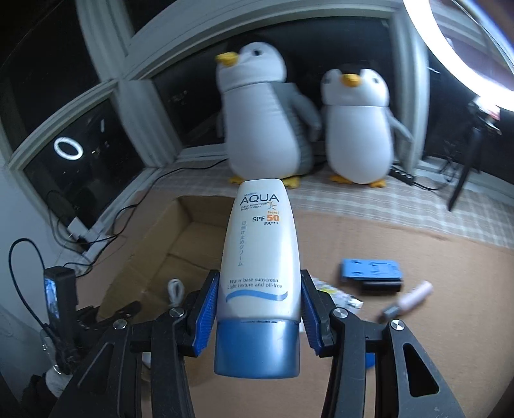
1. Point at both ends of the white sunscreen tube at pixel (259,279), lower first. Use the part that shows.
(257,378) and (260,178)
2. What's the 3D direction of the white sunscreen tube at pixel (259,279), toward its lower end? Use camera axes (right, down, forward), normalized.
x=-0.02, y=0.76, z=-0.65
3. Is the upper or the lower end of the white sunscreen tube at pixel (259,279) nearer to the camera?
The lower end
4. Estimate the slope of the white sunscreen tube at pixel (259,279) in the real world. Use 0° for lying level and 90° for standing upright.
6 deg
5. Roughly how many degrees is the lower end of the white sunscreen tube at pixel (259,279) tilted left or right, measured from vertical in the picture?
Left by 1 deg
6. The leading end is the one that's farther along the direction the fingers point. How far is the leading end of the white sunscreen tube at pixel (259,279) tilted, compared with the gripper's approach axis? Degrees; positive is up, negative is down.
39
